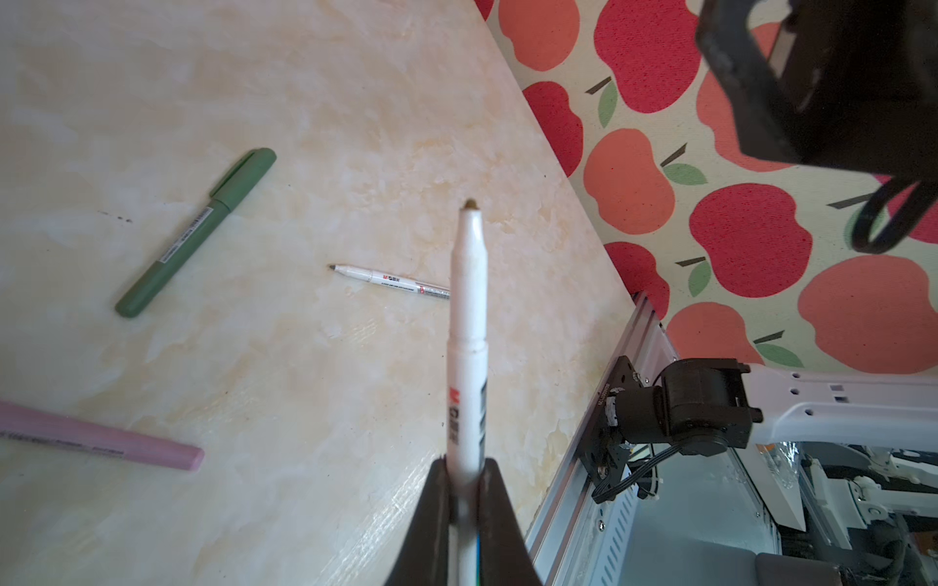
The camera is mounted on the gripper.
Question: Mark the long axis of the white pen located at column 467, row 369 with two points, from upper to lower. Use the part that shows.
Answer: column 470, row 199 and column 463, row 585

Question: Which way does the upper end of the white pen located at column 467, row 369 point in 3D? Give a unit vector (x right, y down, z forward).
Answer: (0.02, -0.97, -0.24)

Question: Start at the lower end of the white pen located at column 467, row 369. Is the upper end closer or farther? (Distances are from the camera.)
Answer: Closer.

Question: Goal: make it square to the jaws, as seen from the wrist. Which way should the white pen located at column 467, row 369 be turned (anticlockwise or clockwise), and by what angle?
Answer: Turn it 1° anticlockwise.

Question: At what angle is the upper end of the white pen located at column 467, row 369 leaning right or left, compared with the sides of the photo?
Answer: 1° right.

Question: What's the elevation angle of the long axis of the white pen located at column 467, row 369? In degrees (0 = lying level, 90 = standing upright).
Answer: 30°.

